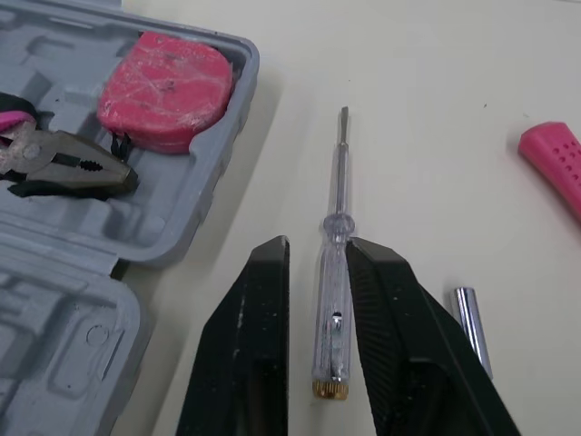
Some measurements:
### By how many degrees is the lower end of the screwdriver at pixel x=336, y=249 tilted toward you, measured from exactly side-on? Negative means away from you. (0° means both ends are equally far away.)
23

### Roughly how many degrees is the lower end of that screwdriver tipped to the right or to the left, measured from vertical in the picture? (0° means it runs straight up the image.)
4 degrees left

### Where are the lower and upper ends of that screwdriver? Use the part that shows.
x=326, y=398 and x=344, y=107

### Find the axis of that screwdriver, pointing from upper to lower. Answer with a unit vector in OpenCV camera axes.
(-0.11, 0.91, -0.40)

